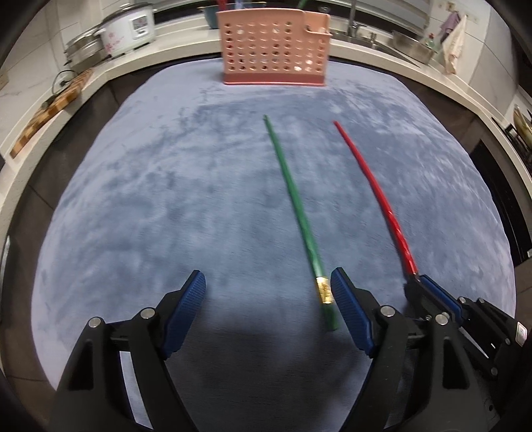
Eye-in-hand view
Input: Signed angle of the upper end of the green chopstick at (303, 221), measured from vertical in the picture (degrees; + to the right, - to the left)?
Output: -18
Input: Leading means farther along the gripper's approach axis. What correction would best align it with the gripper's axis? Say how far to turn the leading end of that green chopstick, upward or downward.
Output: turn it downward by 44°
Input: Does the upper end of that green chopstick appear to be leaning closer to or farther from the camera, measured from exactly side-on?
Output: farther from the camera
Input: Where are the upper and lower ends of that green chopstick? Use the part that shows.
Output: (264, 115) and (334, 329)
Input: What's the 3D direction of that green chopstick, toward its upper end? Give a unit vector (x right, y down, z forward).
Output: x=-0.20, y=-0.84, z=0.50
